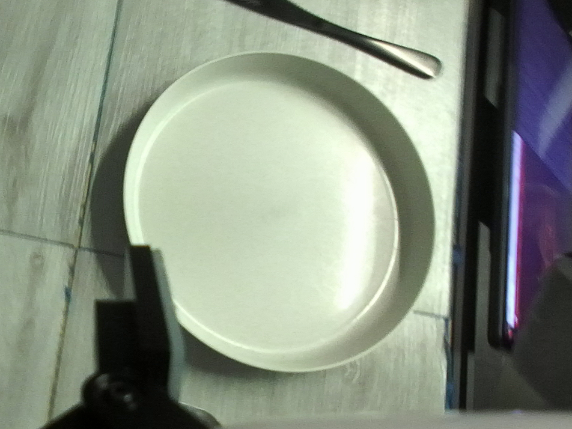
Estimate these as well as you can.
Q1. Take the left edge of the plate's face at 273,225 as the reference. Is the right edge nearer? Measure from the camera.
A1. Nope

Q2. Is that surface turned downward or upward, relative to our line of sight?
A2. Upward

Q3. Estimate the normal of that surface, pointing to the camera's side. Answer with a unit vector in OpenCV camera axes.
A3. [0.43, -0.26, -0.86]

